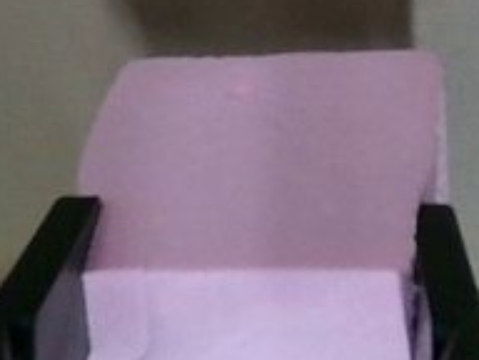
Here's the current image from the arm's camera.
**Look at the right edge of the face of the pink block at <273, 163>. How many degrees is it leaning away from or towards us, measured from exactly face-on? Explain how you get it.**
Normal (right, down, forward): x=-0.07, y=-0.75, z=-0.66
Result: 4 degrees towards us

